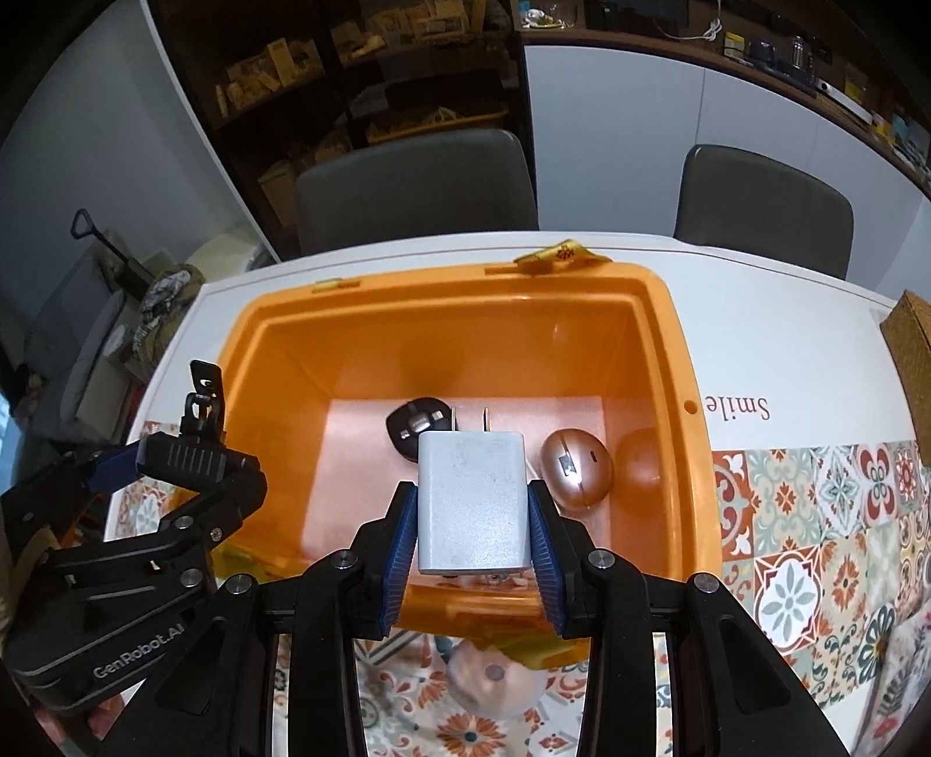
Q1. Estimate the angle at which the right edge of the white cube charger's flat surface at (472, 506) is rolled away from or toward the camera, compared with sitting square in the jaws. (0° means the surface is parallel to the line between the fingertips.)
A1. 1 deg away from the camera

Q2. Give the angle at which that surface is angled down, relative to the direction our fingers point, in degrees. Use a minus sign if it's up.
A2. -34

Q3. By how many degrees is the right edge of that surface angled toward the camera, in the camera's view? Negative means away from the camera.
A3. -2

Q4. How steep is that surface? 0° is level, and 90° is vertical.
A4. 14 deg

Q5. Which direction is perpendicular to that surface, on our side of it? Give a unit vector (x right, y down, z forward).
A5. x=0.01, y=-0.39, z=-0.92

